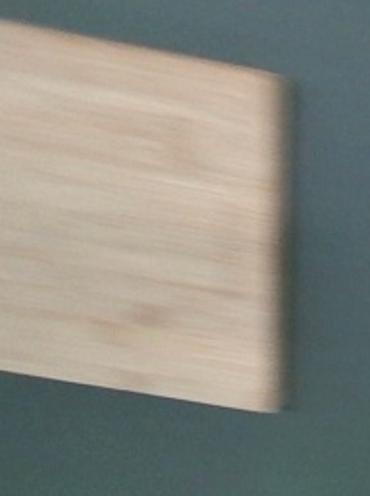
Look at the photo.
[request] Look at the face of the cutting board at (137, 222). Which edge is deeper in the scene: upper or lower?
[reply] lower
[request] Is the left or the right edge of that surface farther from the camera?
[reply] left
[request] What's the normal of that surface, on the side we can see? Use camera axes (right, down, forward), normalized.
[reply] (-0.48, 0.31, -0.82)
